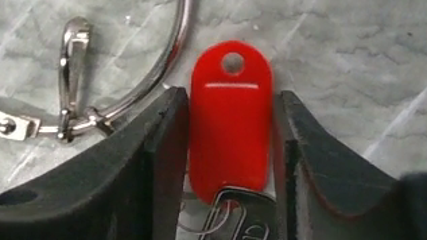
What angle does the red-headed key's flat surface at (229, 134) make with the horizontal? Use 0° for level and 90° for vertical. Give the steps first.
Normal (right, down, forward): x=-0.11, y=0.25, z=-0.96
Up: x=-0.09, y=0.16, z=-0.98
Result: 5°
